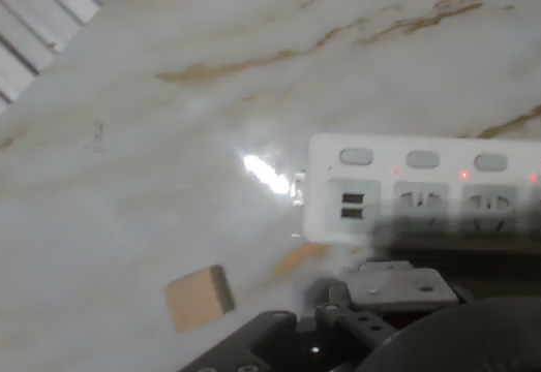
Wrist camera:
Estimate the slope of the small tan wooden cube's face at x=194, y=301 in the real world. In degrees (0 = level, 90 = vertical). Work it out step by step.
Normal (right, down, forward): x=-0.08, y=-0.08, z=-0.99
Up: x=-0.10, y=-0.05, z=-0.99
Result: 2°
